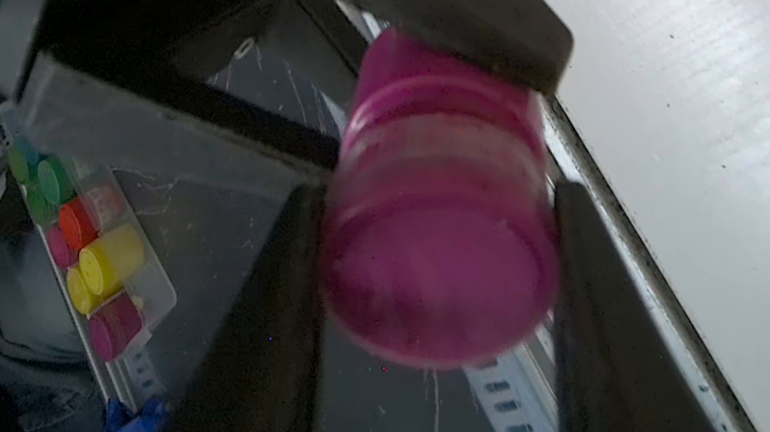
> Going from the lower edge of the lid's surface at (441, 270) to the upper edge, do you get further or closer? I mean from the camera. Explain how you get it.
Normal (right, down, forward): (-0.09, 0.63, -0.77)
Result: closer
